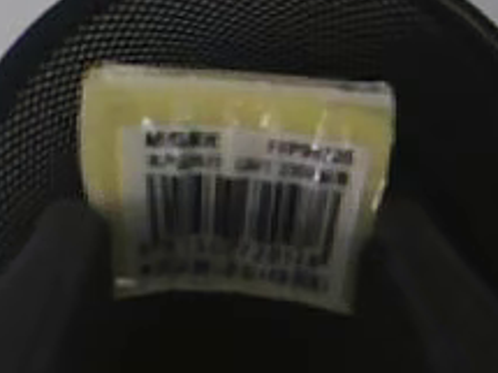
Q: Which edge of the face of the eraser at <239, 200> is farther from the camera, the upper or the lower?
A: The lower edge.
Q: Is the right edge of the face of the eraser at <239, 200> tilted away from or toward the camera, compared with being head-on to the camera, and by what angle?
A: Toward the camera by 7 degrees.
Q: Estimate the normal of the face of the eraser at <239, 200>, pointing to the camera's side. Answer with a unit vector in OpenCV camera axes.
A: x=-0.11, y=0.41, z=-0.91
